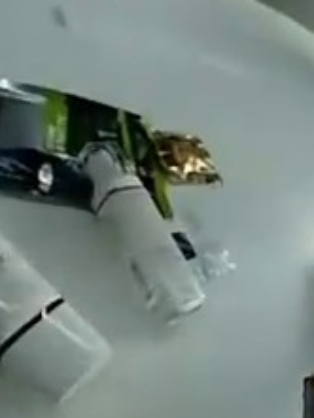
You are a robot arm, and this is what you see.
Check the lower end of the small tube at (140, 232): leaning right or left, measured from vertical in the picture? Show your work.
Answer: Ends: lower (188, 314); upper (92, 150)
Result: right
